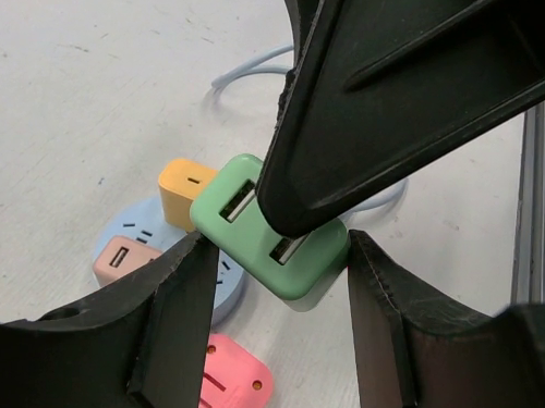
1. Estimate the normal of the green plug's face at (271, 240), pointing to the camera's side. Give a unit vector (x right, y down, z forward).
(-0.01, -0.17, -0.98)
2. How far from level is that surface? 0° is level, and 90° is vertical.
27 degrees
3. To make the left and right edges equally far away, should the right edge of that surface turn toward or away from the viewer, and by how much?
0 degrees
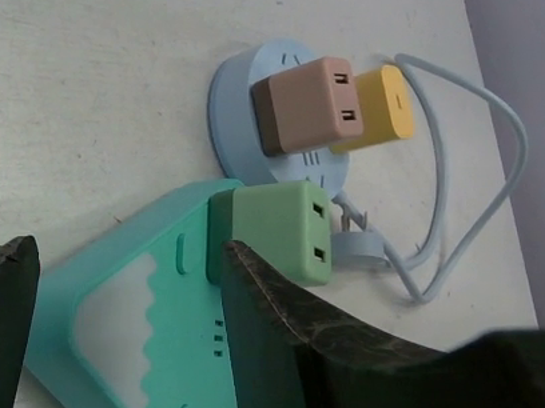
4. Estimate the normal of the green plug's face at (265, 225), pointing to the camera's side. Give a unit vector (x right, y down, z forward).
(-0.34, -0.21, -0.92)
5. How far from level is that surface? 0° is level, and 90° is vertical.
72 degrees
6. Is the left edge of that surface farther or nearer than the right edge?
farther
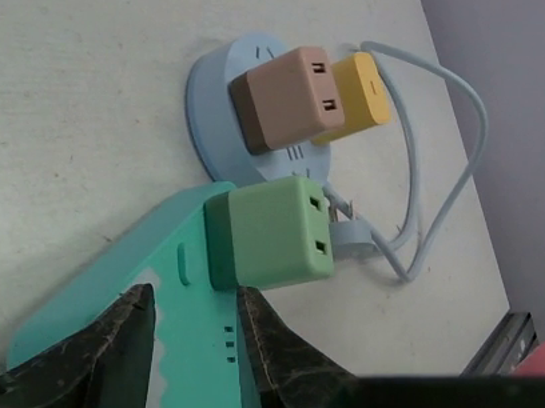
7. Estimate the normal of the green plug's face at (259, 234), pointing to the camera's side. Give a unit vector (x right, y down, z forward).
(-0.34, -0.16, -0.93)
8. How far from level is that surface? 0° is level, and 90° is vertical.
73 degrees
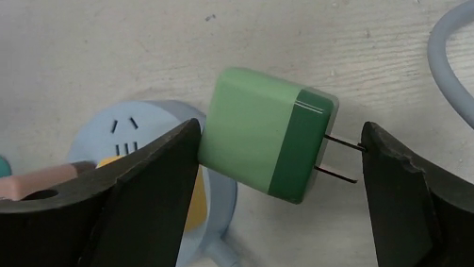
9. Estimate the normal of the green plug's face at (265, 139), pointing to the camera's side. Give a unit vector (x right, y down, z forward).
(-0.38, 0.17, -0.91)
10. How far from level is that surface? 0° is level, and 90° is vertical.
7 degrees
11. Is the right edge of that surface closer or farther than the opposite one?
closer
